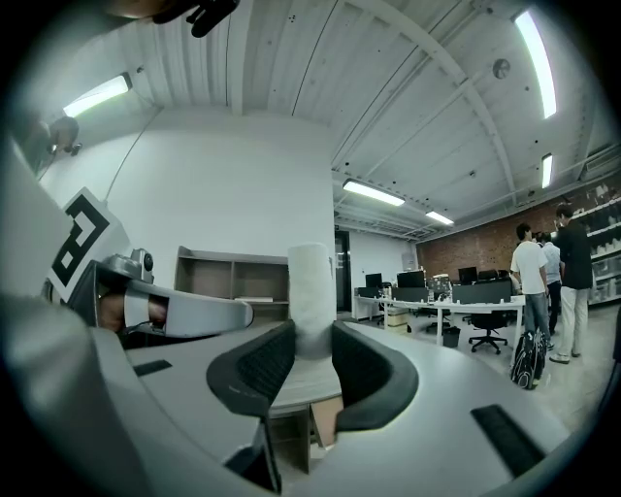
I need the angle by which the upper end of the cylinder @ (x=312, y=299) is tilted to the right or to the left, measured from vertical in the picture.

to the left by 3°

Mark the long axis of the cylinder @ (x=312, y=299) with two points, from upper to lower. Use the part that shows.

(x=309, y=243) and (x=315, y=359)

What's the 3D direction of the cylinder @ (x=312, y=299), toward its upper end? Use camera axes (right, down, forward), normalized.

x=-0.04, y=-0.97, z=0.24

